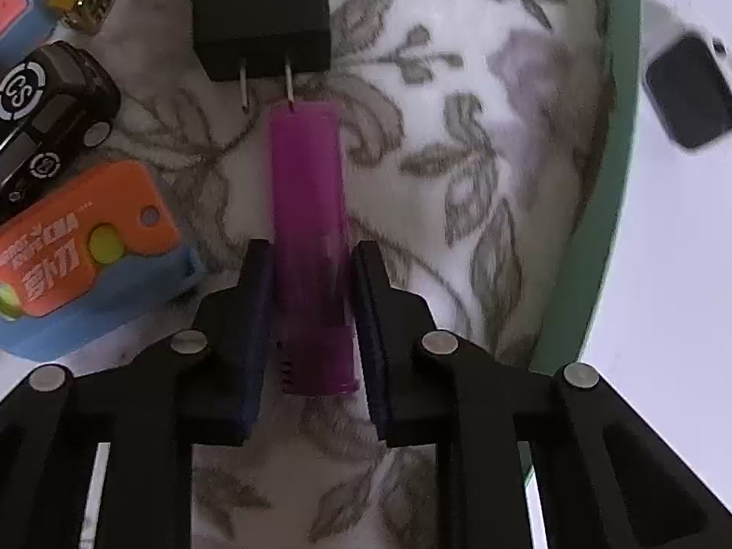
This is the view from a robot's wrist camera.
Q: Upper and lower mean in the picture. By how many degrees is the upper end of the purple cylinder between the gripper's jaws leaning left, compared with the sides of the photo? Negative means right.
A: 2
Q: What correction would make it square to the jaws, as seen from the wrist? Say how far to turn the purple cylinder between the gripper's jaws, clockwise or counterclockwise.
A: turn it 2° clockwise
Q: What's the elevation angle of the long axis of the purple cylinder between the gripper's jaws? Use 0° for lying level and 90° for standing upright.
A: 2°
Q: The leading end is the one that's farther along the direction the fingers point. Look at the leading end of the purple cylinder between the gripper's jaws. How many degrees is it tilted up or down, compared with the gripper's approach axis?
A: 59° up
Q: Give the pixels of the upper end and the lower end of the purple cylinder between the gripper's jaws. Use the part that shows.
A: x=306, y=100 and x=314, y=398
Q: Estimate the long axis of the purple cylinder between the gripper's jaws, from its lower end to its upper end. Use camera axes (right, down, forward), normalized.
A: (-0.04, -1.00, -0.02)
